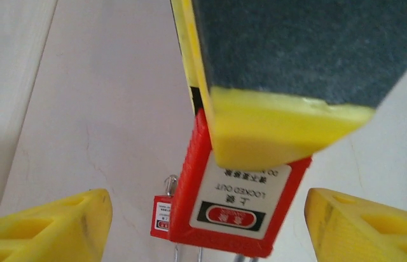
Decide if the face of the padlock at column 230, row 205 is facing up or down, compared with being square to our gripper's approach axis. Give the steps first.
Normal (right, down, forward): x=0.05, y=0.37, z=-0.93
Fingers: x=0.01, y=-0.51, z=0.86
Result: up
